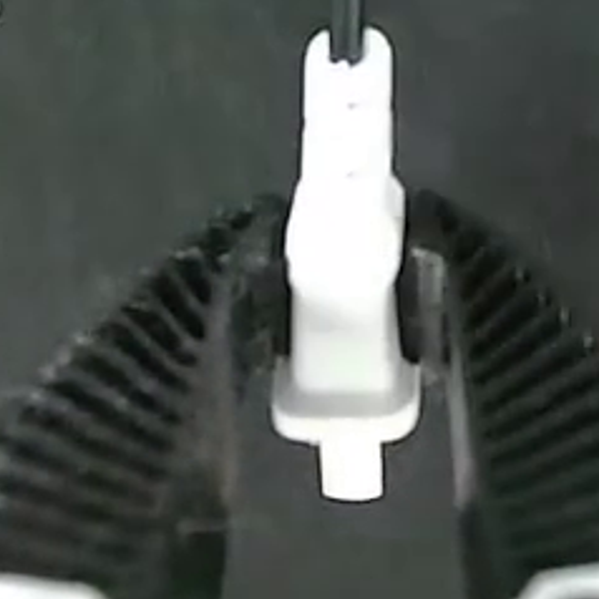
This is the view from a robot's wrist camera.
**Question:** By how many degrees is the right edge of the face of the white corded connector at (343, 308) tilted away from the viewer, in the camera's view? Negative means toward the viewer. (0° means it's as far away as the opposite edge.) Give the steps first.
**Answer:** Normal (right, down, forward): [-0.09, 0.21, -0.97]
Result: -3

